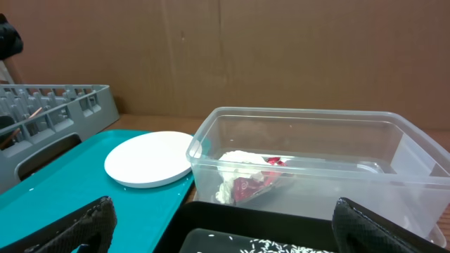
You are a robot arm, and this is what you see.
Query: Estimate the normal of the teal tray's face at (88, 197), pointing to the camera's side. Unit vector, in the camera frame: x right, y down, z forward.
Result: (-0.05, -0.90, -0.43)
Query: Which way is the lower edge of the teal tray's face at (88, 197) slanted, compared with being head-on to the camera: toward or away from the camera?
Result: Toward.
